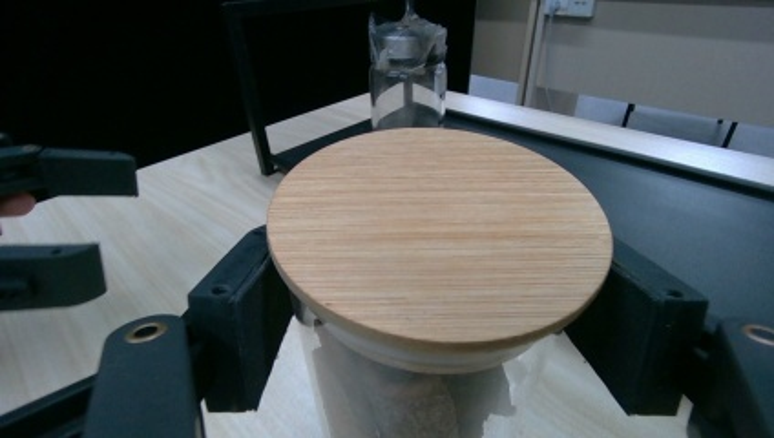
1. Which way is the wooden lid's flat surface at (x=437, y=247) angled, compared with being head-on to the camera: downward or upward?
up
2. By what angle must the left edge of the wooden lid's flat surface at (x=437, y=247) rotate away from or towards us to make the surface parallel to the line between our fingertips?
0°
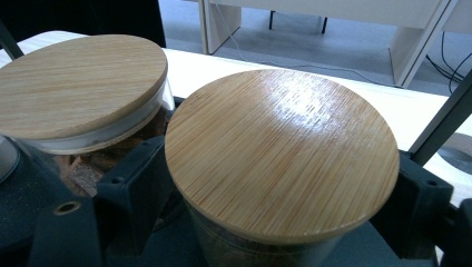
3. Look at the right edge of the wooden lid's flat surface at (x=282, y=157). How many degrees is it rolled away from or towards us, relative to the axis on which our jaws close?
2° towards
